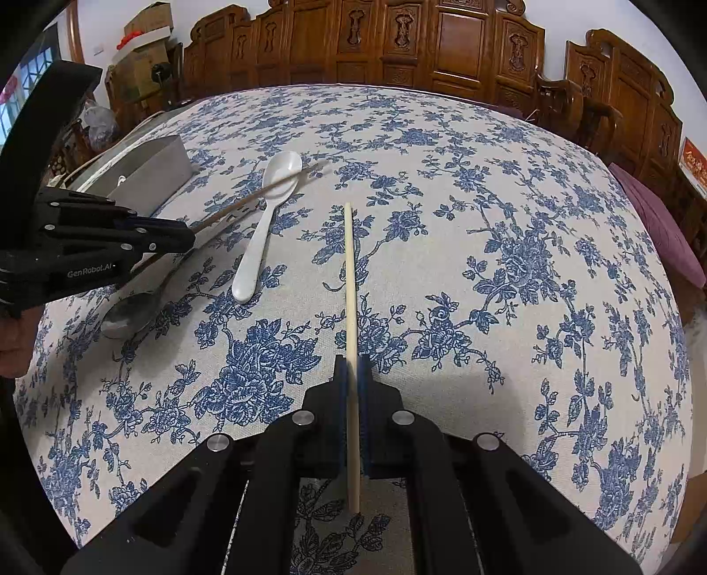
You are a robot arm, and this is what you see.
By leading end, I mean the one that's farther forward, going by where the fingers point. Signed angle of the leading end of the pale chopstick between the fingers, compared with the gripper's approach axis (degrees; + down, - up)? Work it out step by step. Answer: Ends: upper (348, 202); lower (355, 513)
Axis, lower to upper (right, down, forward): [-0.02, -0.79, 0.61]
Fingers: [-0.01, -0.22, 0.98]
Result: -40
